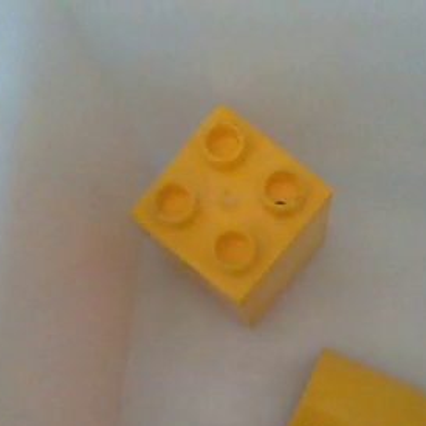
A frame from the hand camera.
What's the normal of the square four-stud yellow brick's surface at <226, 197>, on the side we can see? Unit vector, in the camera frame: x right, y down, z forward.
[-0.06, -0.25, -0.97]
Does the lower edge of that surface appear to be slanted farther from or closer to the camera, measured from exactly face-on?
closer
